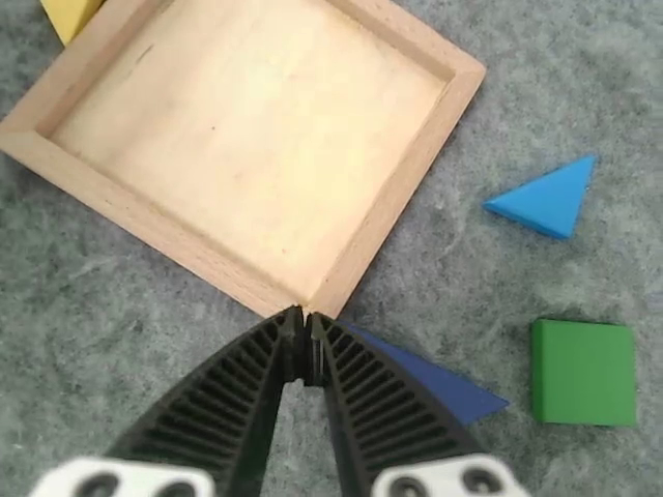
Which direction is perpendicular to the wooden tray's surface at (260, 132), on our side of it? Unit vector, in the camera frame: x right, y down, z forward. (0.12, -0.12, -0.98)
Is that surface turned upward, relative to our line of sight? Yes.
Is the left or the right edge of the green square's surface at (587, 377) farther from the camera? Right.
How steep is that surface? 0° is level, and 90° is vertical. 1 degree.
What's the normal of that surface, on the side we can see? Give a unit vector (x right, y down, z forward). (0.11, -0.14, -0.98)
